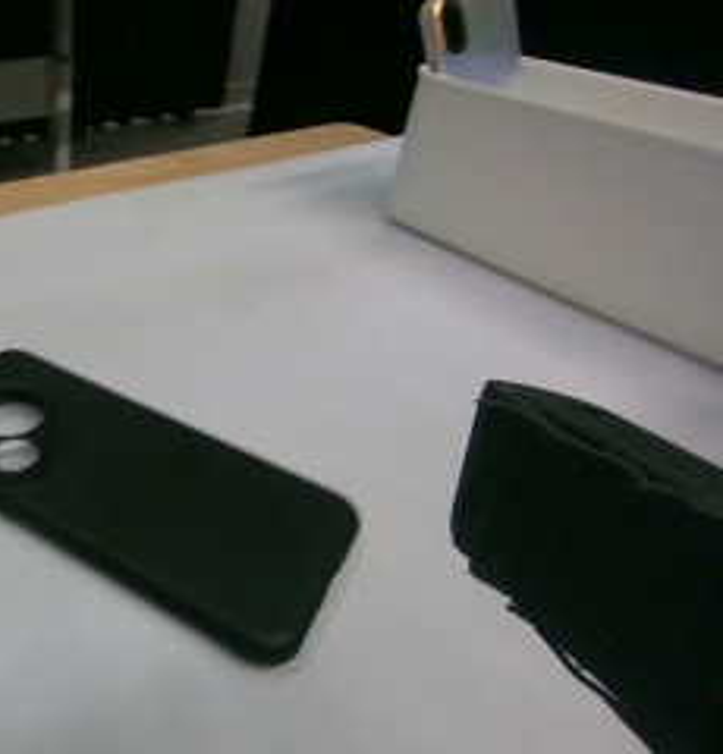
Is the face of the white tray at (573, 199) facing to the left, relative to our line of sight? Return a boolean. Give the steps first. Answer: Normal (right, down, forward): [-0.62, 0.36, -0.70]
Result: true
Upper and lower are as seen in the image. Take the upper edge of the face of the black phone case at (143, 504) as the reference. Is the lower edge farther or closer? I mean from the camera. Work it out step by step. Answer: Normal (right, down, forward): [0.28, -0.79, -0.55]
Result: closer
